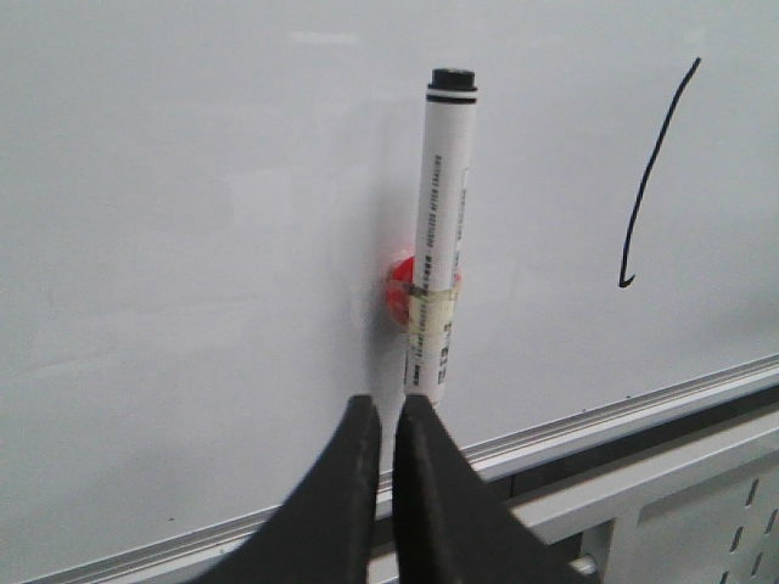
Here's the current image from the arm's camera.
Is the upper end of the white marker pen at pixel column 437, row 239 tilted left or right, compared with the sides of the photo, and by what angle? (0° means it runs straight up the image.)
Right by 5°

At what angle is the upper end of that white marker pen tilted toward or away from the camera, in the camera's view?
Toward the camera by 20°

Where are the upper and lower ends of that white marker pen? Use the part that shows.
column 452, row 69 and column 424, row 403

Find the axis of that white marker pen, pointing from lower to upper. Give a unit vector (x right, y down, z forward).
(0.05, -0.91, -0.41)

